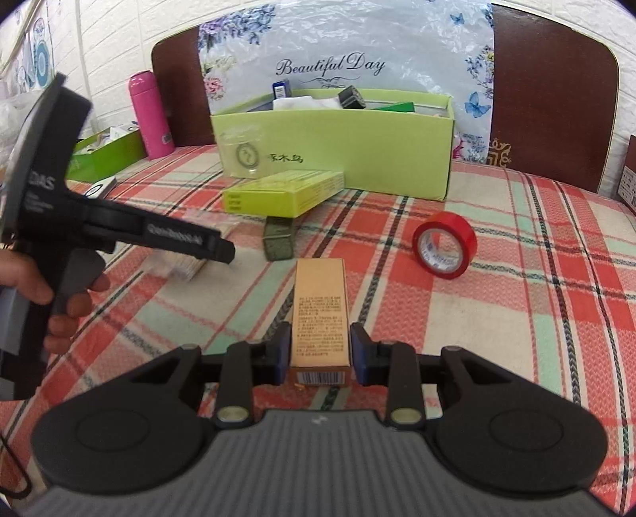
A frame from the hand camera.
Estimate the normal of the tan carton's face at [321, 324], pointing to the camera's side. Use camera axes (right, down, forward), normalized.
(-0.06, -0.73, -0.68)
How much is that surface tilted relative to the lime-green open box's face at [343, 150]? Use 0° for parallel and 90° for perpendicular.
90°
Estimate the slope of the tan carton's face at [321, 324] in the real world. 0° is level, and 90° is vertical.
2°
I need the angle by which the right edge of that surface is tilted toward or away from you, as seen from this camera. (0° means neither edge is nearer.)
4° toward
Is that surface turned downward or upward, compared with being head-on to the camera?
up
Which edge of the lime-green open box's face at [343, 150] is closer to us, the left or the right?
right
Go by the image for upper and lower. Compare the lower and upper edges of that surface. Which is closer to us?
upper
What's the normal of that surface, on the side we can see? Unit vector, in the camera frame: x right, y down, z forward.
(-0.37, 0.65, -0.66)
